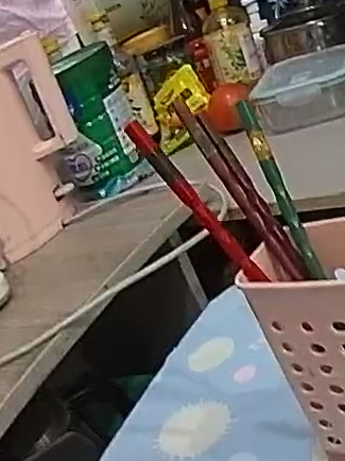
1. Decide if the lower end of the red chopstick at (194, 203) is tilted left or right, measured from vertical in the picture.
Right
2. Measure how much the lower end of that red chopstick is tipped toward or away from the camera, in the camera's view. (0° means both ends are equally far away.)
7 deg away
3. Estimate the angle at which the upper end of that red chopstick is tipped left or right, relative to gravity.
17 deg left
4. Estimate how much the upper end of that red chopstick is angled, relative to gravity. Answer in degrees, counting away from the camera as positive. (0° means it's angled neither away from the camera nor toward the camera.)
11
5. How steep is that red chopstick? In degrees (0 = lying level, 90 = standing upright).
70 deg
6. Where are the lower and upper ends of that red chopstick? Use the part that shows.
(263, 284) and (128, 122)
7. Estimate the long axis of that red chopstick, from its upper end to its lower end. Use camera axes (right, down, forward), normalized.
x=0.67, y=0.73, z=0.12
